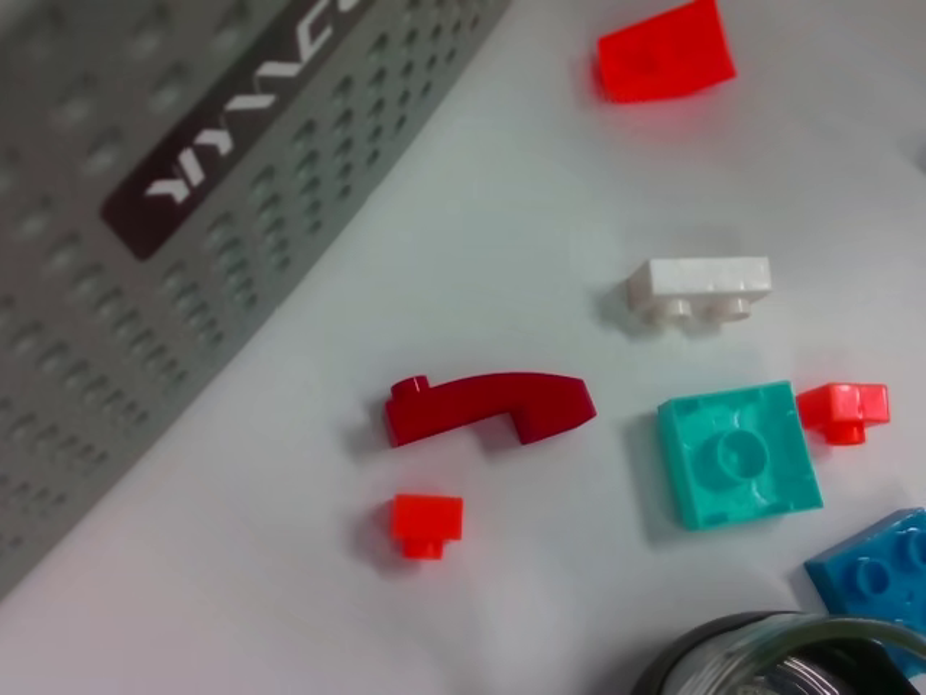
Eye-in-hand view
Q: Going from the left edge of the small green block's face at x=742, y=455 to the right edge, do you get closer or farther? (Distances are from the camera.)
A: Farther
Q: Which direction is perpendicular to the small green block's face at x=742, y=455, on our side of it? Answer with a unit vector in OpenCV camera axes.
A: x=0.07, y=-0.23, z=-0.97
